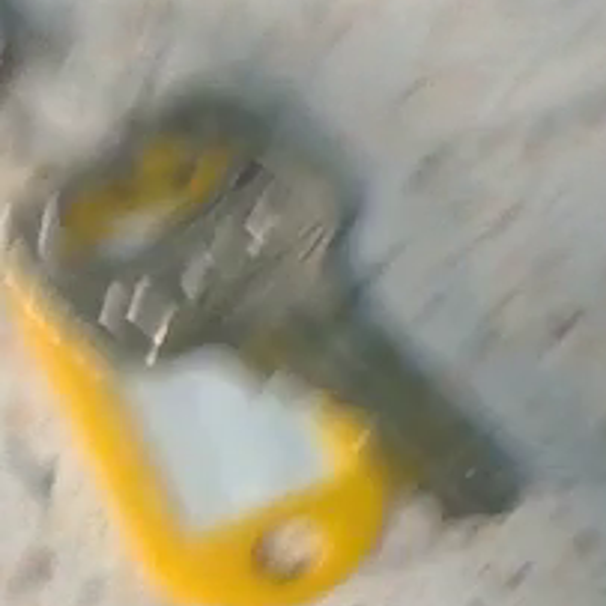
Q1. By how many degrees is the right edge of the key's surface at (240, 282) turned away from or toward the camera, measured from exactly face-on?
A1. 0 degrees

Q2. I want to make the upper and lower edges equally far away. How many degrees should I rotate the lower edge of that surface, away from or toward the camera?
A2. turn it 8 degrees toward the camera

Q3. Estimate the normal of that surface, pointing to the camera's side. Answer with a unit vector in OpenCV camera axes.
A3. x=0.05, y=0.15, z=-0.99

